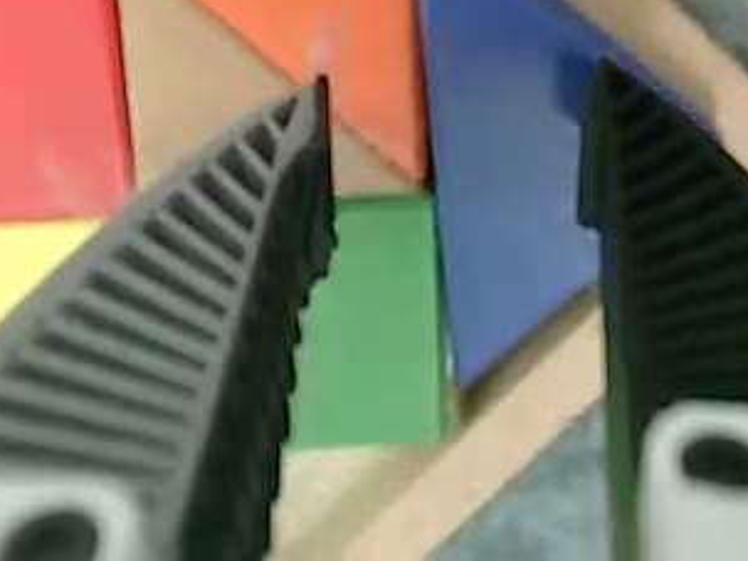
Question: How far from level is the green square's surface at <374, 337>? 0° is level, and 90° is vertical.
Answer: 1°

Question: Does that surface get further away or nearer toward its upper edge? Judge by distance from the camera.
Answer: nearer

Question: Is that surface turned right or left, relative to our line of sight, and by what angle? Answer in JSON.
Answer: {"direction": "left", "degrees": 3}

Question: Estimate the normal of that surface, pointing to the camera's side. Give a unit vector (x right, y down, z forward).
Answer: (-0.05, 0.53, -0.85)

